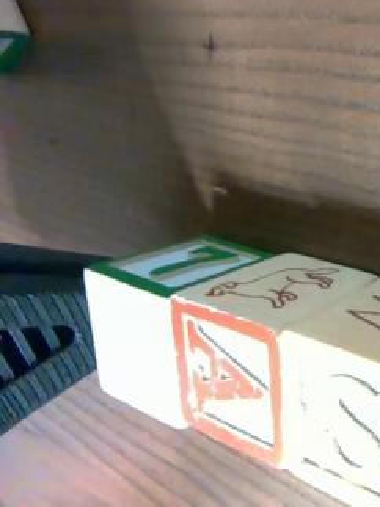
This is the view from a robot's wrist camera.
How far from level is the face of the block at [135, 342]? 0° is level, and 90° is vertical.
3 deg

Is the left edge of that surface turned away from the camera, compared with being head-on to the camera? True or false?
true

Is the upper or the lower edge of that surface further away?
lower

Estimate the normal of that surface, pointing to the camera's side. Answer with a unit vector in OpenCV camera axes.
[-0.80, 0.23, -0.56]

